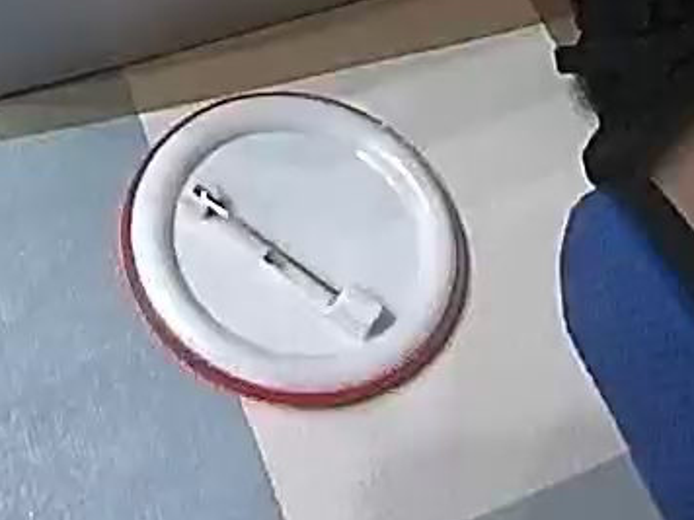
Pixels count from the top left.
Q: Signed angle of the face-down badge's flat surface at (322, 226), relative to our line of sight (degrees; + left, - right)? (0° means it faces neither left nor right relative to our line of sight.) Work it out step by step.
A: Normal (right, down, forward): x=0.29, y=-0.44, z=-0.85
Result: -18
